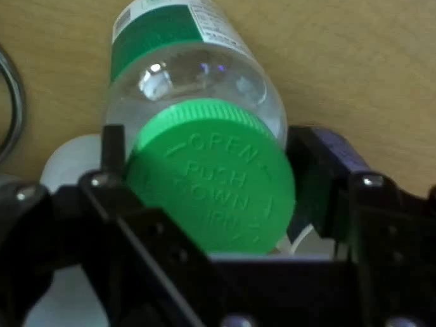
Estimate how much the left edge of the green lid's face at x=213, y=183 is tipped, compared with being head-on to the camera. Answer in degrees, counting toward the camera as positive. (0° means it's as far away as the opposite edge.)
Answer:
12
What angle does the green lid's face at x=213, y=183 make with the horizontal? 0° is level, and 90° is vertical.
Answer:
13°
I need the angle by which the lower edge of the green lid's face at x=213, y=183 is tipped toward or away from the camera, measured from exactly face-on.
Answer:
23° away from the camera
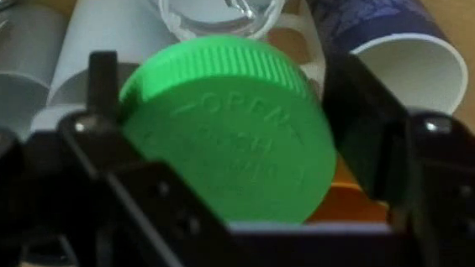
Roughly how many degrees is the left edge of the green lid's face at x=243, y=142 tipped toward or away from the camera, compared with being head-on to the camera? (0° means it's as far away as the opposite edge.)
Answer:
7° toward the camera
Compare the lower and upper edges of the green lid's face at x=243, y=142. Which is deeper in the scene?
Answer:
The lower edge
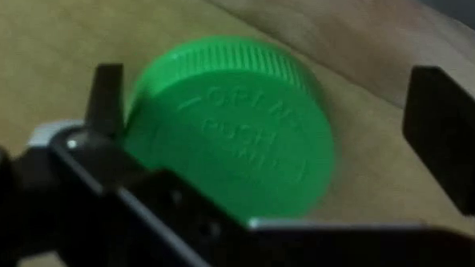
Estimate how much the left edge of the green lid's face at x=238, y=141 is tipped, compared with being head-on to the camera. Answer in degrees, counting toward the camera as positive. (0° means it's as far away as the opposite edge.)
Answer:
9
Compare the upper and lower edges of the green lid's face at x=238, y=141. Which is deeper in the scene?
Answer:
The lower edge
